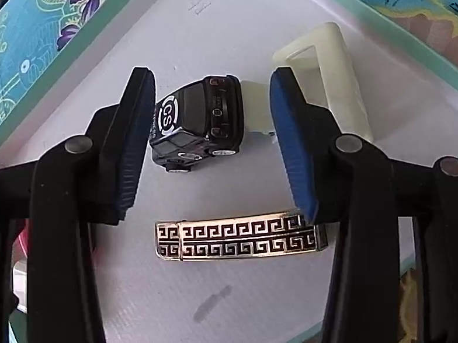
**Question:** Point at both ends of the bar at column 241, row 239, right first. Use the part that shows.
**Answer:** column 327, row 229 and column 155, row 239

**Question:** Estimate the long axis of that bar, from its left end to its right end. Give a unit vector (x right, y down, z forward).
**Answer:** x=0.88, y=-0.13, z=-0.46

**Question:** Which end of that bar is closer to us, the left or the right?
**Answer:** Right

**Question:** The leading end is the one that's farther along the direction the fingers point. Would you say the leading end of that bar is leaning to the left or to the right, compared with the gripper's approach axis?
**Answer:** Left

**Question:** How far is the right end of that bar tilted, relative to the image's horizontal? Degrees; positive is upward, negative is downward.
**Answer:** 3

